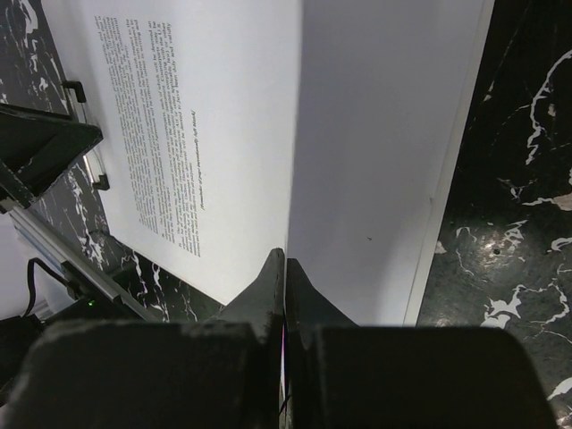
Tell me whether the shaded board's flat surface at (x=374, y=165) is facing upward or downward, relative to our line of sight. down
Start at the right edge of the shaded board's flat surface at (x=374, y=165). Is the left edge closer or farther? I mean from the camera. farther
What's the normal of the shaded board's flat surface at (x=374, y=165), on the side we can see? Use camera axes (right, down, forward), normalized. x=-0.51, y=0.44, z=-0.74
